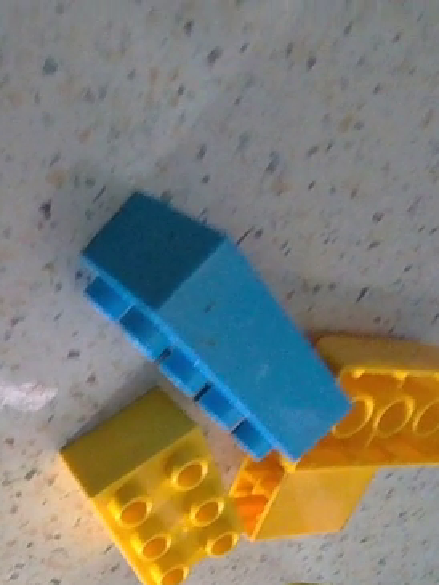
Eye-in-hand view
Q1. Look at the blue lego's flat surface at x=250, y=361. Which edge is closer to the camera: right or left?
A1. left

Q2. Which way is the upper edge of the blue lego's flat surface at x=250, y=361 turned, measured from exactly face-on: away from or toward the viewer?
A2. toward

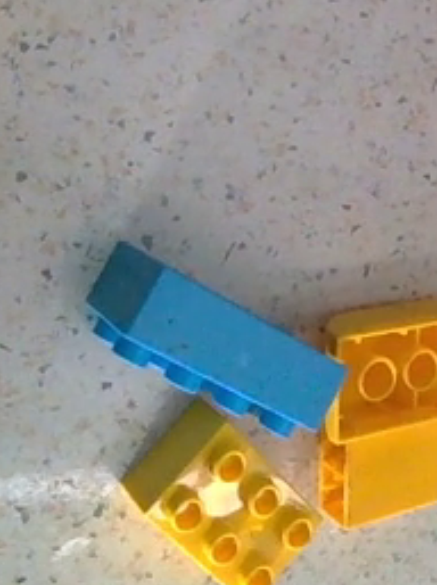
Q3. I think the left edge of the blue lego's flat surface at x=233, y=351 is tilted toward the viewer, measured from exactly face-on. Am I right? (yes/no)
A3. yes

